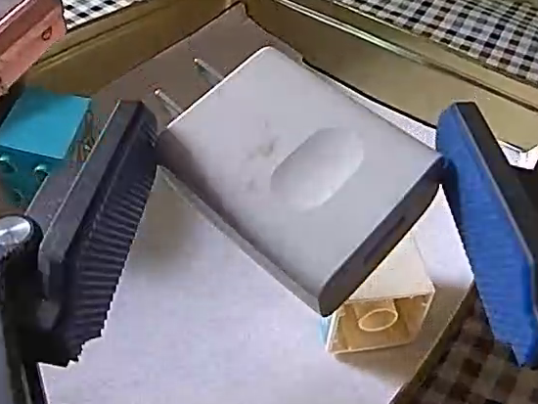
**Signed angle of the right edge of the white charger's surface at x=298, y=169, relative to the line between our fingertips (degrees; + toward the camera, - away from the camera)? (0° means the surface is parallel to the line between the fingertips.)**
6

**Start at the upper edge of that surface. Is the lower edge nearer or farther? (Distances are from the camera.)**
Nearer.

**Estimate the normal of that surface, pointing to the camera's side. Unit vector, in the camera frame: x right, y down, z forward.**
(-0.14, -0.38, -0.91)

